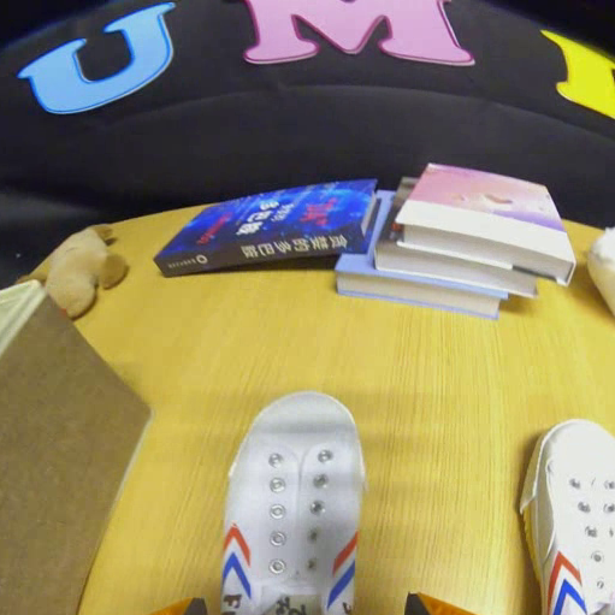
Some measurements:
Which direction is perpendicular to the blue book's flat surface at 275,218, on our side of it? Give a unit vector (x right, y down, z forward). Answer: [-0.28, -0.75, -0.59]
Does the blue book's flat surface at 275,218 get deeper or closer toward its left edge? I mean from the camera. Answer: Deeper
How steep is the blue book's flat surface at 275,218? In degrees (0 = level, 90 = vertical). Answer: 7 deg
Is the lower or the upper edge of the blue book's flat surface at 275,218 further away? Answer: The upper edge
